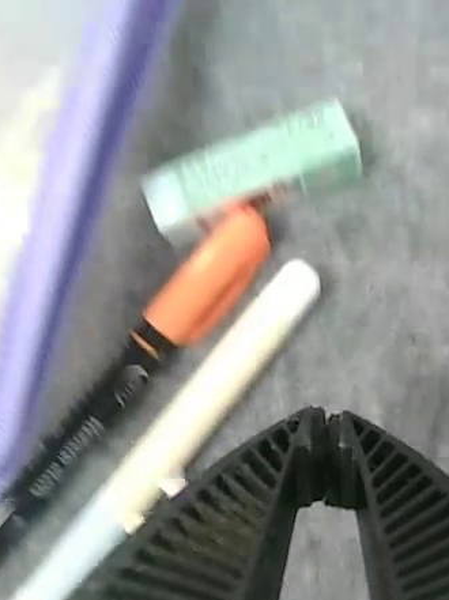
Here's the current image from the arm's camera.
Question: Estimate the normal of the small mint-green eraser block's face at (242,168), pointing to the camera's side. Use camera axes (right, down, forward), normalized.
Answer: x=-0.27, y=-0.25, z=-0.93

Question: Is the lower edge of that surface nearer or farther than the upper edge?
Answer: nearer

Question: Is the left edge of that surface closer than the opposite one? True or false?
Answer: false

